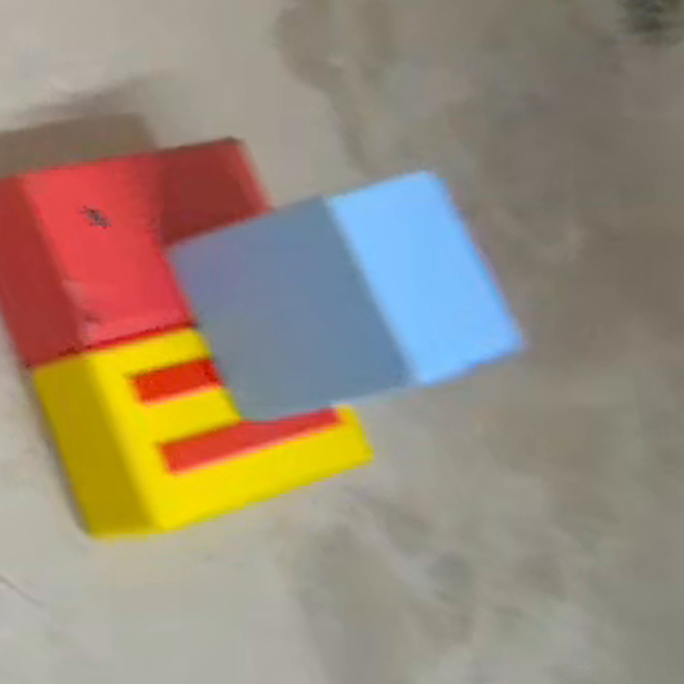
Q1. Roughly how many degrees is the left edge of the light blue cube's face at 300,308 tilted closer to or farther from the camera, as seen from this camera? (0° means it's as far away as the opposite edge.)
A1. 29° farther

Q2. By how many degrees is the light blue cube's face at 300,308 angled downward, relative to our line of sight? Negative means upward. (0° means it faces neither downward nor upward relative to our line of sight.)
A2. 14

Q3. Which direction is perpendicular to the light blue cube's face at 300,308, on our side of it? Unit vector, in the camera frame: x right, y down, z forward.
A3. [-0.46, 0.23, -0.86]

